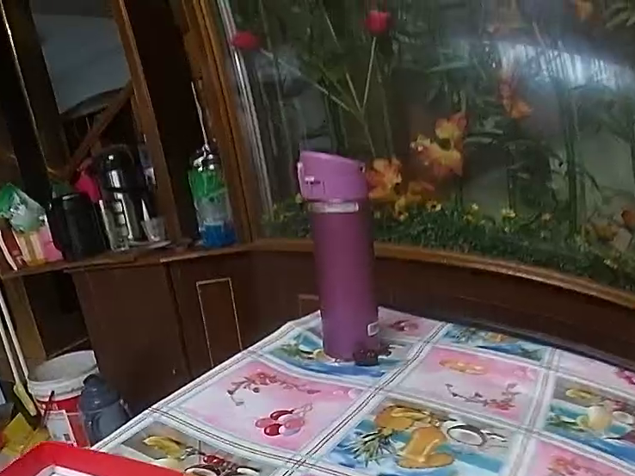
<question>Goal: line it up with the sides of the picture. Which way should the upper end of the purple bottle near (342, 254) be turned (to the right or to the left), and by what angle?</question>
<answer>Turn it 5 degrees right</answer>
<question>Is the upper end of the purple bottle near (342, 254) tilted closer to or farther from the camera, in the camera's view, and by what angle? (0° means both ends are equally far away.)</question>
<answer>10 degrees closer</answer>
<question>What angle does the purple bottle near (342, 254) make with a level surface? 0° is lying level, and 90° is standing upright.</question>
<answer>88 degrees</answer>
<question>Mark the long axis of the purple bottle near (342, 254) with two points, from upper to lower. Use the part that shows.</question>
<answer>(329, 150) and (349, 360)</answer>
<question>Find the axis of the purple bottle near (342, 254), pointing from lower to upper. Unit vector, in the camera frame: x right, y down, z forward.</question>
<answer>(-0.07, -0.99, -0.14)</answer>
